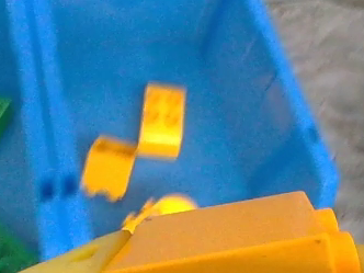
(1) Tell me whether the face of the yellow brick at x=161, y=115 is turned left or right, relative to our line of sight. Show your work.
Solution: Normal (right, down, forward): (0.23, -0.44, -0.87)
Result: Right
